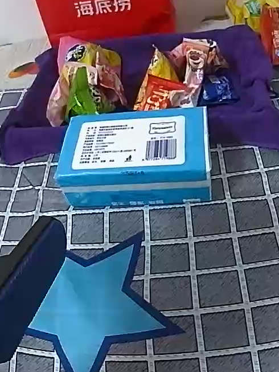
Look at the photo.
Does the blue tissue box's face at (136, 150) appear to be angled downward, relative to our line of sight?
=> No.
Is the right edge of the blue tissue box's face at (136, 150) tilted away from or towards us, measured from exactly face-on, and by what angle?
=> Towards us by 15°.
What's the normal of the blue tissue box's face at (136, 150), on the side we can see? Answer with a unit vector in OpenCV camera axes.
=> (-0.21, -0.54, -0.81)
